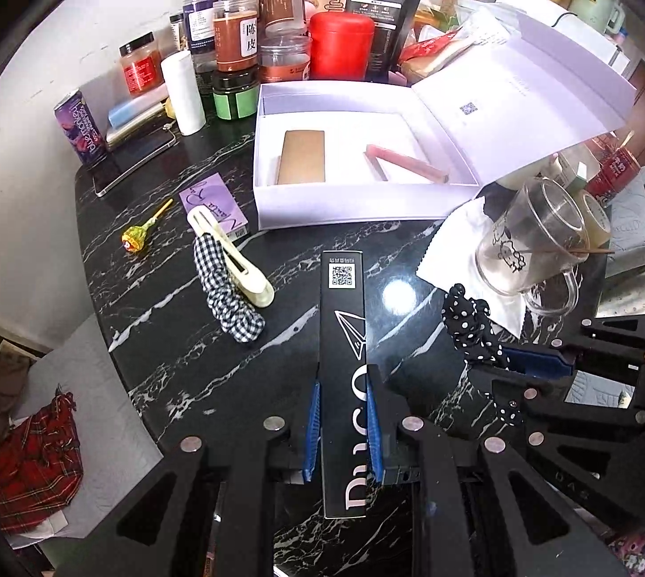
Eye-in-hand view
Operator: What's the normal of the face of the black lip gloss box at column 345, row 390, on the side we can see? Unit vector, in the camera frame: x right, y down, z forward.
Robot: x=0.00, y=-0.26, z=-0.96
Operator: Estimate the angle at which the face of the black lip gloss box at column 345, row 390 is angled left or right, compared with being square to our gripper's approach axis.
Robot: 3° right
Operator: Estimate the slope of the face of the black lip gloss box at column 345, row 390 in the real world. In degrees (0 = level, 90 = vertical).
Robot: 8°
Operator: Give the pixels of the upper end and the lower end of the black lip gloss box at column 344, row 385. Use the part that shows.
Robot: column 343, row 251 and column 345, row 518
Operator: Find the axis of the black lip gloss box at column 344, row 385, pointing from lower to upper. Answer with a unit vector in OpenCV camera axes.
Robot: x=0.01, y=-0.96, z=0.26
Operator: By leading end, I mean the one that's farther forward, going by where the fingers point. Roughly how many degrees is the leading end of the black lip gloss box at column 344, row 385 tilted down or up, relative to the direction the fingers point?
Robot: 62° up
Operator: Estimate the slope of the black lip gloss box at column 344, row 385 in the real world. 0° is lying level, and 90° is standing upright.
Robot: 8°
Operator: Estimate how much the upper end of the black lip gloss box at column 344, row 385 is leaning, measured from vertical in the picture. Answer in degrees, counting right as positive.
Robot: 0
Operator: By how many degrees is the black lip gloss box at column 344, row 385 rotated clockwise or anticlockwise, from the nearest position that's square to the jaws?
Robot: 1° anticlockwise
